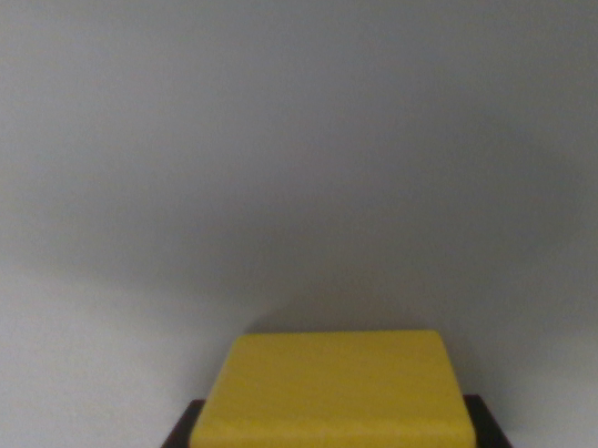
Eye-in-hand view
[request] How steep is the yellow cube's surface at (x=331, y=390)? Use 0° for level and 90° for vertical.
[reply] 85°
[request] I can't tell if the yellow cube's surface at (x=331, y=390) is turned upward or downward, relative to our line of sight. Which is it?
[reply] up
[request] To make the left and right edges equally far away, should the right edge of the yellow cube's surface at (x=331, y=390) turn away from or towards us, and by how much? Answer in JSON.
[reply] {"turn": "away", "degrees": 2}
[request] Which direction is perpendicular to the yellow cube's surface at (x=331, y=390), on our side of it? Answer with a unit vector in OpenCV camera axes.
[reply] x=-0.03, y=-0.96, z=-0.27
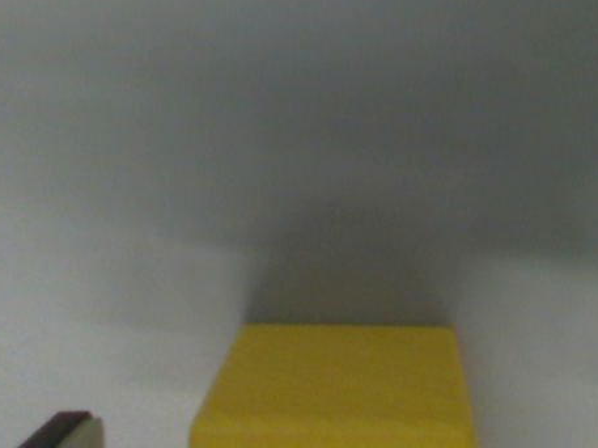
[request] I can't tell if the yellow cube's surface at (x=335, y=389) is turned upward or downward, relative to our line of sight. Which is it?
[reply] up
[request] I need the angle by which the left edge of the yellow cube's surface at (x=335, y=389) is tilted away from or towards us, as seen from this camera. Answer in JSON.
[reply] {"direction": "towards", "degrees": 3}
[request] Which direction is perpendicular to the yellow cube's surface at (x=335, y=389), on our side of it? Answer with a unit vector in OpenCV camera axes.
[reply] x=0.01, y=-0.98, z=-0.22
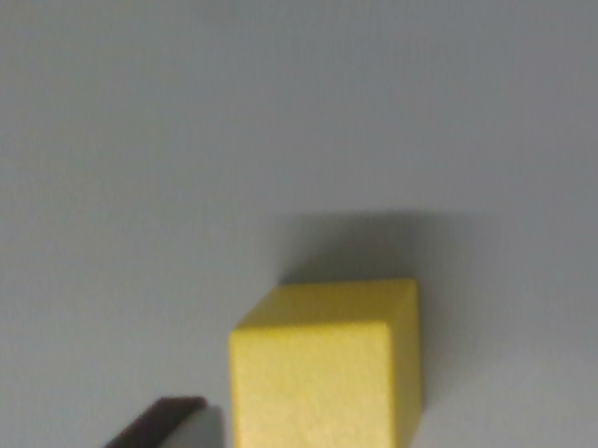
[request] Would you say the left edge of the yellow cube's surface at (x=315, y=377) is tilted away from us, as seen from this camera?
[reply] yes
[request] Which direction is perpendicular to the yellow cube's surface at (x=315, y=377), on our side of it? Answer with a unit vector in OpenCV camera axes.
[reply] x=-0.19, y=0.19, z=-0.96
